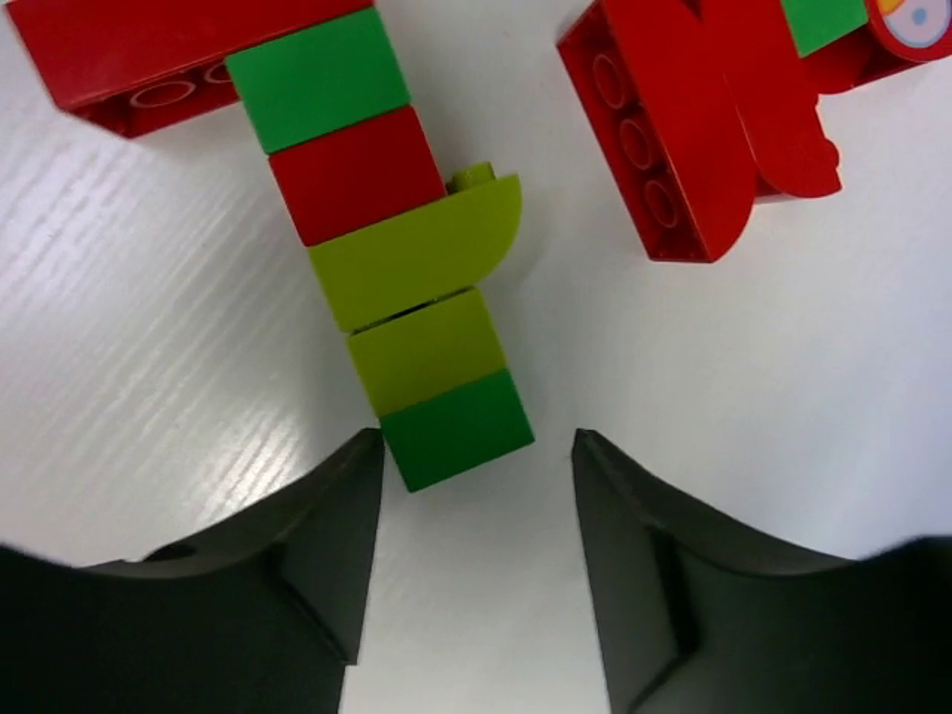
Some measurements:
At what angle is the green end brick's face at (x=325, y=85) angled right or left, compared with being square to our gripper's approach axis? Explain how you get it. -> Normal (right, down, forward): [0.17, 0.18, -0.97]
Fingers: [0.00, -0.75, 0.67]
Result: Right by 13 deg.
